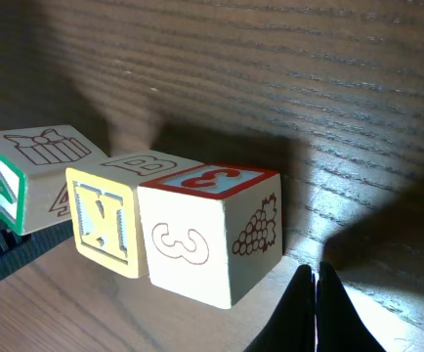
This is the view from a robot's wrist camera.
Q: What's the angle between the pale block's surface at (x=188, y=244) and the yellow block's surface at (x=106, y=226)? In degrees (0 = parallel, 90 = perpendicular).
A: 2°
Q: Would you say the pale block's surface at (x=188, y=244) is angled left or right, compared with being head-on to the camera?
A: Left
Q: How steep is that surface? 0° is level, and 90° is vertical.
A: 3°
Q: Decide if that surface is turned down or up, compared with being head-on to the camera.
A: Down
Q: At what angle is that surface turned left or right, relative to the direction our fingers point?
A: 21° left
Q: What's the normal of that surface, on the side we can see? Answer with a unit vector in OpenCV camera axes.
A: [-0.62, 0.22, -0.76]
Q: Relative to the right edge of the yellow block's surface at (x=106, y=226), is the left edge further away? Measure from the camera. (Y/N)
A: Y
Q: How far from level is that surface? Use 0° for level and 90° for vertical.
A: 0°
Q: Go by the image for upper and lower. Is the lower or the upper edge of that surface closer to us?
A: The upper edge
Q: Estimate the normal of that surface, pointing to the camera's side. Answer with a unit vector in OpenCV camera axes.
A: [-0.64, 0.24, -0.73]
